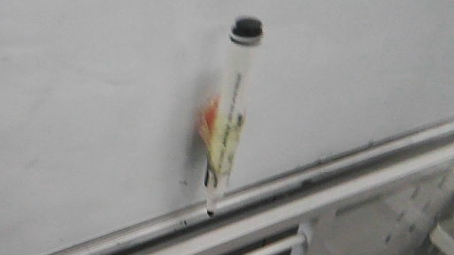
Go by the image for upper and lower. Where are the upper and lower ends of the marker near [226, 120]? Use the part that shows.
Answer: [246, 16] and [208, 215]
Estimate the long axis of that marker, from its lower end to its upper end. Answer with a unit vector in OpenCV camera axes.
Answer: [0.15, -0.82, -0.56]
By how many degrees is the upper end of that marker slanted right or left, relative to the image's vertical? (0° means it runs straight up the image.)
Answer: right by 11 deg
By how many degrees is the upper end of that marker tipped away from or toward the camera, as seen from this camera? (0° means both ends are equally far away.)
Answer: toward the camera by 35 deg
